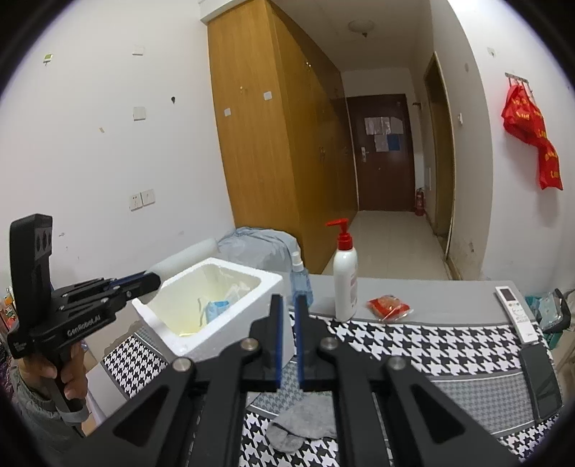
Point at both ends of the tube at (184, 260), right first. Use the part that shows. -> (218, 245) and (150, 276)
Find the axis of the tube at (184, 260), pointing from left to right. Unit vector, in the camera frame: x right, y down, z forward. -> x=0.83, y=-0.37, z=0.42
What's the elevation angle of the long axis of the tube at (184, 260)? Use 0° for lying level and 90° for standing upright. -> 4 deg
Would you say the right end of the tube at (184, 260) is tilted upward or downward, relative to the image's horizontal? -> Up
